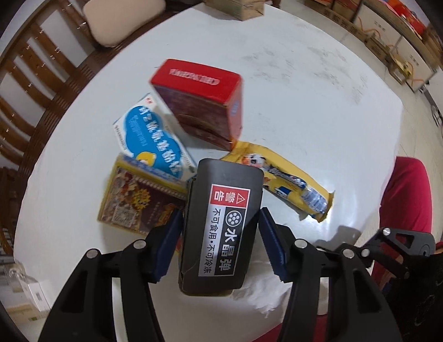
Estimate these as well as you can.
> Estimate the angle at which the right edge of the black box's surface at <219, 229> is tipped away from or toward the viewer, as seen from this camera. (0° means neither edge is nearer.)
Away from the viewer by 17 degrees.
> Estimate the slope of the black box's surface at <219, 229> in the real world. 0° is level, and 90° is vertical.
24 degrees.
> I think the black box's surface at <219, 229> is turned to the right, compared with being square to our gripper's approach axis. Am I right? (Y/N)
Y
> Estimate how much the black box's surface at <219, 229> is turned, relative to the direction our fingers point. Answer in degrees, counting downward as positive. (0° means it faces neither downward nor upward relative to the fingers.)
-16
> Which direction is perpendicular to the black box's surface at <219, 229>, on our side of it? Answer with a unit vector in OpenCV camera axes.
x=0.28, y=0.01, z=-0.96
